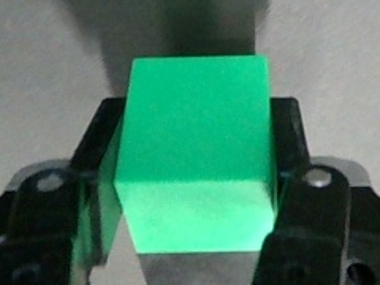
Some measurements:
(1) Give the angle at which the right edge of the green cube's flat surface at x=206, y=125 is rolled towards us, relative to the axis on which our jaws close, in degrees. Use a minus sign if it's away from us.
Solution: -1
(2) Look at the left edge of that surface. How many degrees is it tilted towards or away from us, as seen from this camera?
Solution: 2 degrees away
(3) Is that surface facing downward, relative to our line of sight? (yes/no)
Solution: no
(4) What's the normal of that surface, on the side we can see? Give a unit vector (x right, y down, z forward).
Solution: x=-0.05, y=-0.51, z=-0.86
